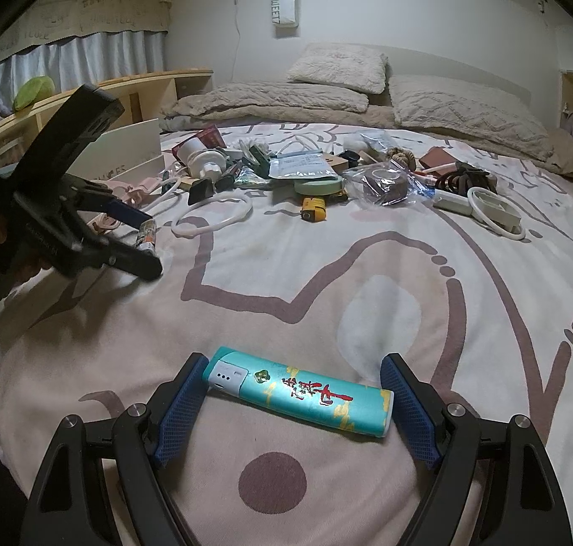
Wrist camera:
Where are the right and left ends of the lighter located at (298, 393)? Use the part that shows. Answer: (391, 417) and (207, 360)
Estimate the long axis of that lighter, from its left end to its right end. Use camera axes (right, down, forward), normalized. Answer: [0.92, 0.19, -0.33]
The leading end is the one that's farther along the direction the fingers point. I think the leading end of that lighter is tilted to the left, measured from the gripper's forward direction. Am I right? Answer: yes
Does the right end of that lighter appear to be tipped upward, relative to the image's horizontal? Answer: no
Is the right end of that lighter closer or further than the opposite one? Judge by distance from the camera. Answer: closer
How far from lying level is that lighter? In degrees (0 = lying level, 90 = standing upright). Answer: 0°
